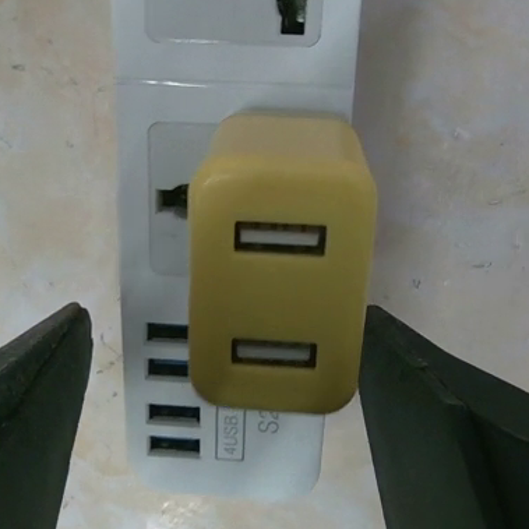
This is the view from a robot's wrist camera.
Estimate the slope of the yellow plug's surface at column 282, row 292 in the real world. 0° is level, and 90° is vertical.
1°.
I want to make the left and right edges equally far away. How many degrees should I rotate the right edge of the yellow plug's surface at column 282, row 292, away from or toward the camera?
Turn it 1° away from the camera.
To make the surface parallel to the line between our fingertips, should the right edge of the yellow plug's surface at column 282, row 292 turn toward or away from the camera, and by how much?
Turn it 5° away from the camera.
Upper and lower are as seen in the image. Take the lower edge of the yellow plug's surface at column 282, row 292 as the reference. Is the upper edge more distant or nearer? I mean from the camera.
Nearer.
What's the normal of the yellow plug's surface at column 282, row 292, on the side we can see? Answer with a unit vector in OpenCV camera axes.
(-0.04, 0.38, -0.92)
